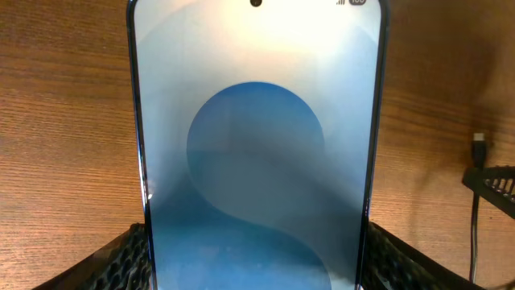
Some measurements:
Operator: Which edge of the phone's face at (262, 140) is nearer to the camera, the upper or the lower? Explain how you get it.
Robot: Normal (right, down, forward): x=0.06, y=0.20, z=-0.98
Result: upper
